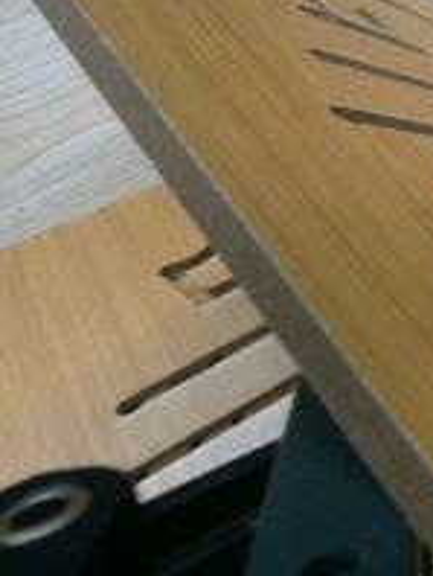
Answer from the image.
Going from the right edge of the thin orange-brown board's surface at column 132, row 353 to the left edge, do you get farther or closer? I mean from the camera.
Farther.
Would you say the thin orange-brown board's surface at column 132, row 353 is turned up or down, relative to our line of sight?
Up.
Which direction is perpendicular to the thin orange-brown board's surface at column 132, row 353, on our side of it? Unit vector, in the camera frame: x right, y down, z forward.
[-0.38, -0.42, -0.82]
